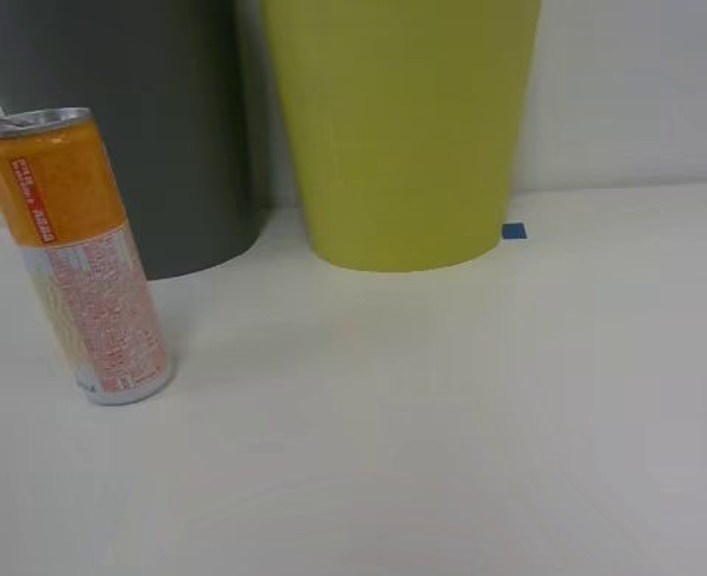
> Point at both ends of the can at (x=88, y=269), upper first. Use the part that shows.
(x=44, y=109) and (x=125, y=403)
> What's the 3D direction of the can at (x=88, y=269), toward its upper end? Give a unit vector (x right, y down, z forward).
(0.01, -0.93, -0.37)
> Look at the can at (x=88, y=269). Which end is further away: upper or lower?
the lower end
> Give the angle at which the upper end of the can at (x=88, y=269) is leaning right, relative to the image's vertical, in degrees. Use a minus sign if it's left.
-16
